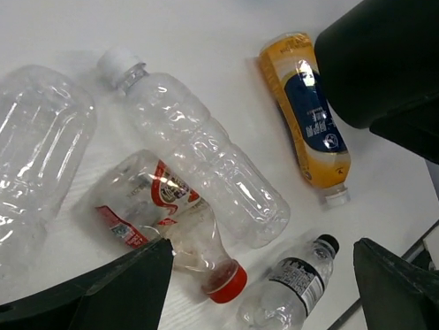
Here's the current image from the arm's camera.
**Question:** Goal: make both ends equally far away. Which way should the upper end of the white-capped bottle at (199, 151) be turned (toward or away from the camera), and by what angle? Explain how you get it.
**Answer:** Ends: upper (107, 52); lower (277, 236)
Axis, lower to upper (right, down, forward): x=-0.67, y=-0.73, z=-0.11
Result: turn it away from the camera by 3°

